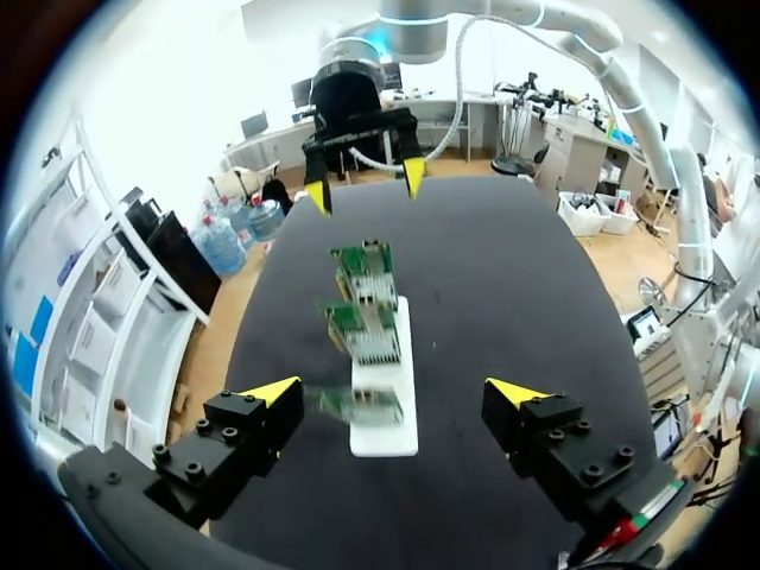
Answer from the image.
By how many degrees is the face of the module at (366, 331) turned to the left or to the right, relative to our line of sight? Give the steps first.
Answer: Normal (right, down, forward): [0.00, 0.73, -0.69]
Result: 3 degrees left.
